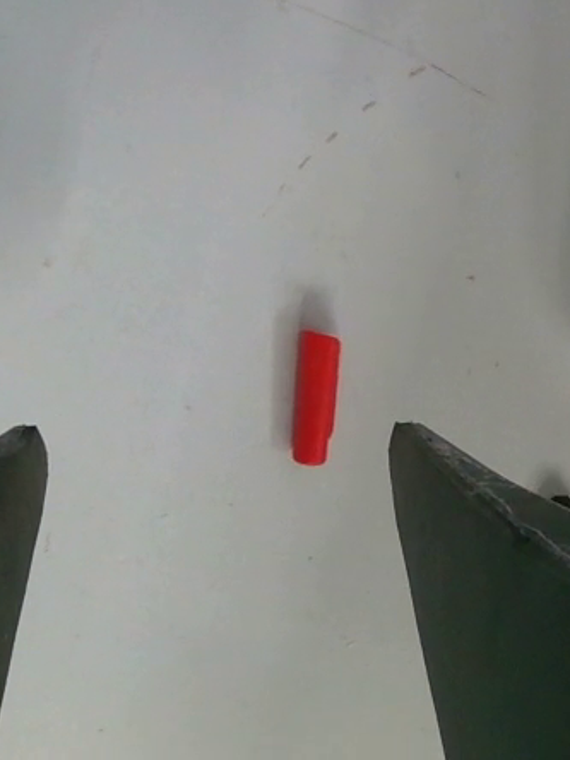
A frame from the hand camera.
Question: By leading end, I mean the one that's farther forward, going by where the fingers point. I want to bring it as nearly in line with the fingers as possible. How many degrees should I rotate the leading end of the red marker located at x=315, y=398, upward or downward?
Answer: Turn it 52° downward.

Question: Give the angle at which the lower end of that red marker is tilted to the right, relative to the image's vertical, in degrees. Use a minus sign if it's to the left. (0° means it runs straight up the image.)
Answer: -5

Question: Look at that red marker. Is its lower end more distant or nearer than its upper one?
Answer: More distant.

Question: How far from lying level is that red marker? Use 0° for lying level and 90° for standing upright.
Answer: 0°.

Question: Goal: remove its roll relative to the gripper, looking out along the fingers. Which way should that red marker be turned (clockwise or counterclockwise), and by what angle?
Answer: Turn it 4° counterclockwise.

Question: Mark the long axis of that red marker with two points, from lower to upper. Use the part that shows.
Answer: x=310, y=465 and x=321, y=331

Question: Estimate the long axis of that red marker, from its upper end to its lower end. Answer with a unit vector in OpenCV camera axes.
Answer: x=-0.07, y=0.97, z=0.24

